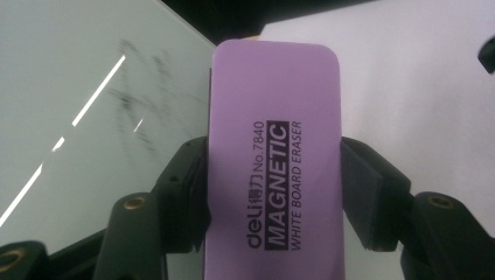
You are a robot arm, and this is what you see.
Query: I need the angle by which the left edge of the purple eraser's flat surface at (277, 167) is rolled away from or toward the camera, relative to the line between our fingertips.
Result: toward by 5 degrees
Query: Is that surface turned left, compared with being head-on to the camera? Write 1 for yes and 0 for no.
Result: 0
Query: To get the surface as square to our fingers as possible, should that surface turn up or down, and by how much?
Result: turn it down by 25 degrees
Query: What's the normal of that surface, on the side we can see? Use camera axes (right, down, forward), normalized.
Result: (0.08, -0.13, -0.99)
